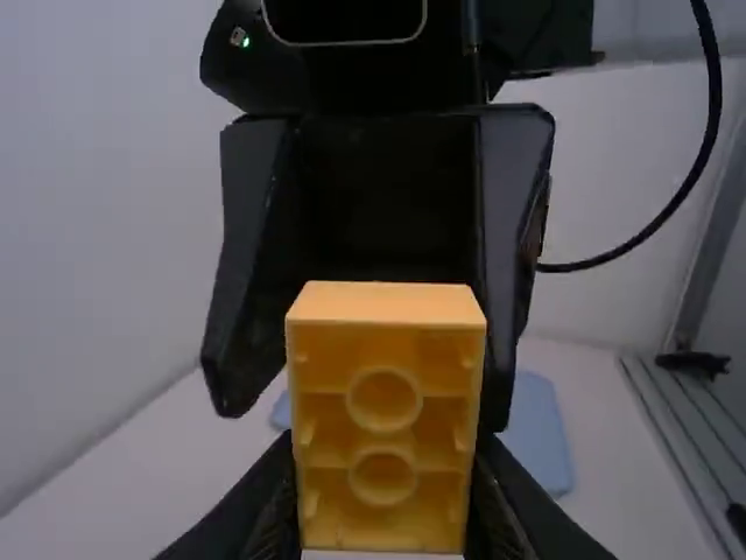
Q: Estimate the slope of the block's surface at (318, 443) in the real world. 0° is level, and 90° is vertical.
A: 86 degrees
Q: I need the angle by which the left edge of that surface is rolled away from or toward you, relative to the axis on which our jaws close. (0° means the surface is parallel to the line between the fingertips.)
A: 0 degrees
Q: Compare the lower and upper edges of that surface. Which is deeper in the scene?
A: The lower edge
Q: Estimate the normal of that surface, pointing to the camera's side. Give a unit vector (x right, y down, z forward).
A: [-0.03, 0.24, -0.97]
